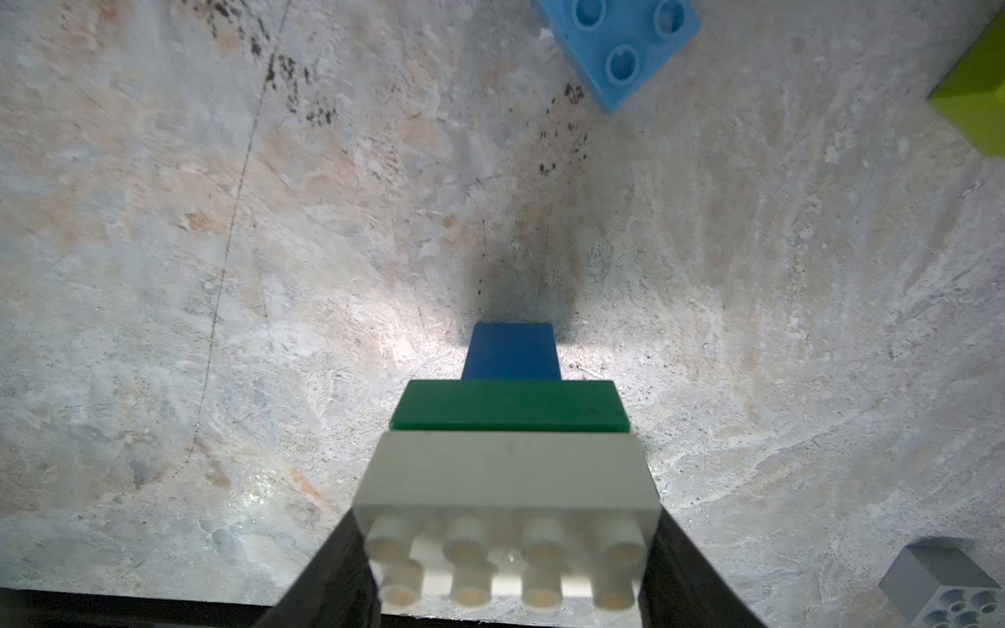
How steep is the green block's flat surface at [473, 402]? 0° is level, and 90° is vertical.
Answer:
83 degrees
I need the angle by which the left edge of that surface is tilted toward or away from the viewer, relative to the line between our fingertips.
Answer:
1 degree away from the viewer
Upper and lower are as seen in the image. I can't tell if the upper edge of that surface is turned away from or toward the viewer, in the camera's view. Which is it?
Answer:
Away from the viewer
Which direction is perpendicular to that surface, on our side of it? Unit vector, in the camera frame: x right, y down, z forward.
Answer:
(-0.02, -0.86, -0.50)
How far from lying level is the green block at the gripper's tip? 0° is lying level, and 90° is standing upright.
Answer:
0 degrees
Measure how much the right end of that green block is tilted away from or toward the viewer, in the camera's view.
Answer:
0 degrees
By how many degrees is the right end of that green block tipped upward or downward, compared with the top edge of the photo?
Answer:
1 degree downward
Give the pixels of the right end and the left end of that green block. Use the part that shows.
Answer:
[628, 407] and [391, 403]
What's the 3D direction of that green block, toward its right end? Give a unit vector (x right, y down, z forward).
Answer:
(1.00, 0.02, -0.03)
